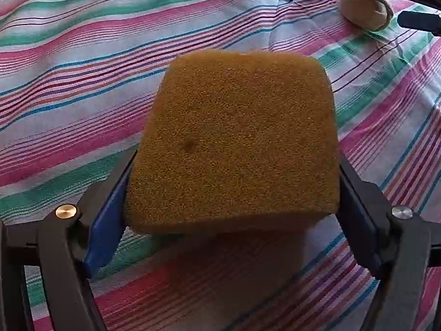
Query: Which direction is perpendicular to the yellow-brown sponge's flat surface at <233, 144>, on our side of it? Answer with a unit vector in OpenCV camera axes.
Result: x=-0.07, y=-0.39, z=-0.92
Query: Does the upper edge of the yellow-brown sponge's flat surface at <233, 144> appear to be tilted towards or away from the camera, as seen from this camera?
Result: Away from the camera
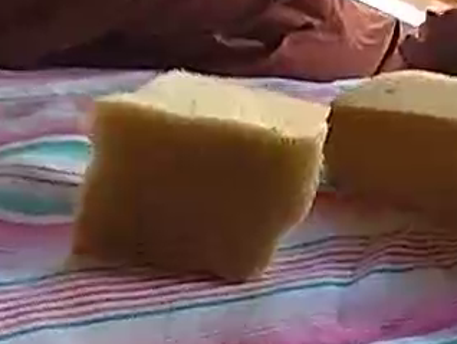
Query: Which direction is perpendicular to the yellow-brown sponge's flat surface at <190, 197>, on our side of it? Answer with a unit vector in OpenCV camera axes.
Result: x=-0.01, y=0.26, z=-0.97
